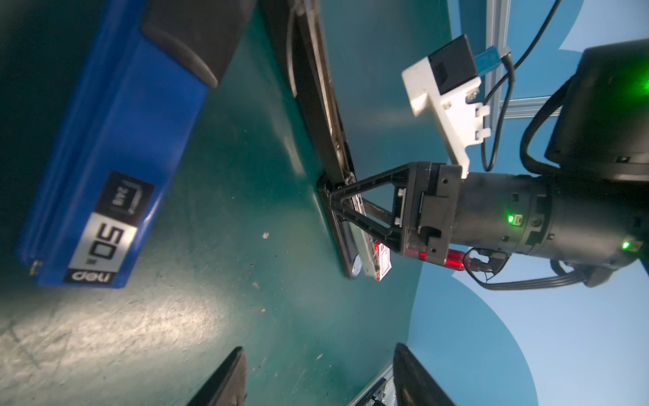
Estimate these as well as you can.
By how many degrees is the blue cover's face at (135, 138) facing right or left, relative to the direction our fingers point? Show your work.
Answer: Normal (right, down, forward): (0.68, 0.32, -0.66)
Fingers: (-0.03, -0.39, 0.92)
Result: right by 42°
